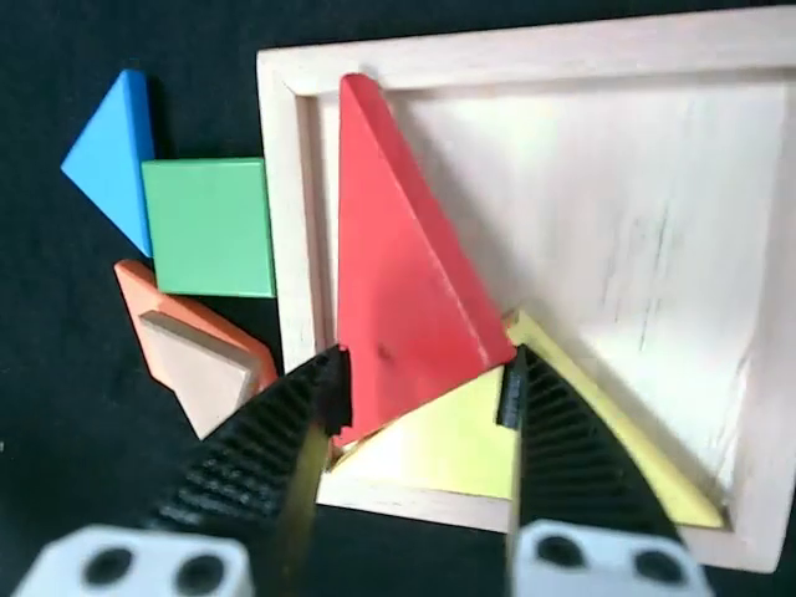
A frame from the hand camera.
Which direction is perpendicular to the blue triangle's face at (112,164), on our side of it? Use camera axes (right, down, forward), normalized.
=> x=-0.32, y=0.28, z=-0.91
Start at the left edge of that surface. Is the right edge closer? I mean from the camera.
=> Yes
